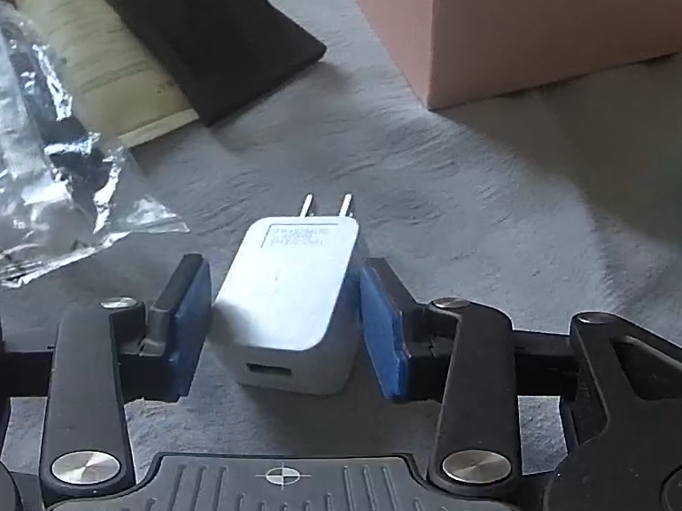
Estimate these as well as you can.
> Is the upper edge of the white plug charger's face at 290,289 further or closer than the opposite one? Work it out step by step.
Normal (right, down, forward): (-0.11, -0.66, -0.74)
Result: further
